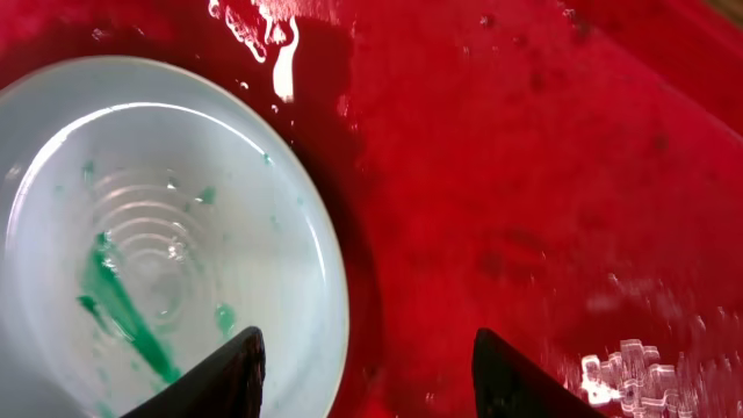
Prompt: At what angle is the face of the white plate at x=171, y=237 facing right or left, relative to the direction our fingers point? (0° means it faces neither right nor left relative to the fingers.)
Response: left by 8 degrees

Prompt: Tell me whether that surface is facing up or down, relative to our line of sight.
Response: down

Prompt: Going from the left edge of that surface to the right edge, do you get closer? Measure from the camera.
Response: yes

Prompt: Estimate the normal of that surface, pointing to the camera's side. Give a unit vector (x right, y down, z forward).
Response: (-0.13, 0.11, -0.99)

